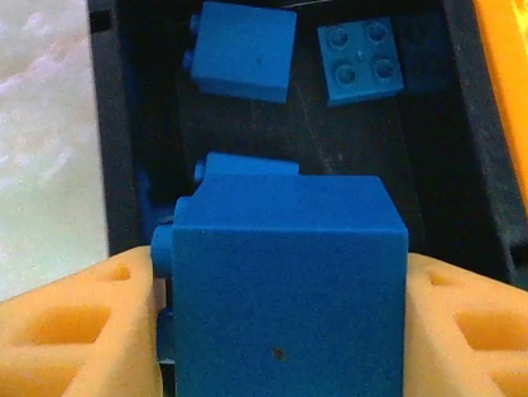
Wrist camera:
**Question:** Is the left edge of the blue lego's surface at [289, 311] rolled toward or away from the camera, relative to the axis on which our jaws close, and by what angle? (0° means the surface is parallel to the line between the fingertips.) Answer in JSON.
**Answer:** {"direction": "toward", "degrees": 1}

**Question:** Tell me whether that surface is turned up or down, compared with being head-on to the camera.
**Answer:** down

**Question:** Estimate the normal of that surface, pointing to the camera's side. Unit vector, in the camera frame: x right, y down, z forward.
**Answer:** x=-0.02, y=0.32, z=-0.95

